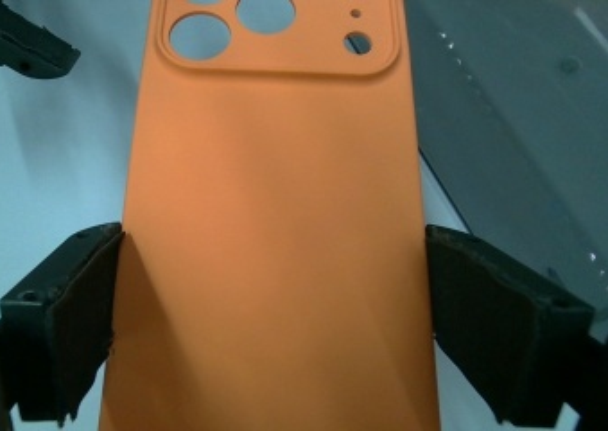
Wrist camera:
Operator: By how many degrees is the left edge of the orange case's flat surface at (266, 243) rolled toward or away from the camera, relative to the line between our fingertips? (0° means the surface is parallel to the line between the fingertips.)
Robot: 3° away from the camera
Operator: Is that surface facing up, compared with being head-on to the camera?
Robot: yes
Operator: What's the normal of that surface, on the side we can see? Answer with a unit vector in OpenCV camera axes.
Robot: [0.14, -0.23, -0.96]
